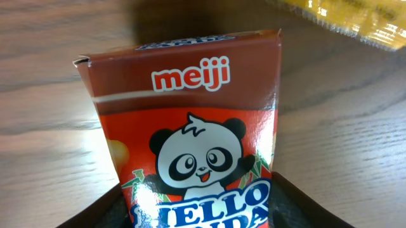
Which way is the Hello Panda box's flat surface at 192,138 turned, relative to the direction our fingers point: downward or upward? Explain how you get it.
Normal (right, down, forward): x=0.10, y=0.27, z=-0.96
Fingers: x=0.00, y=-0.42, z=0.91
Result: Upward
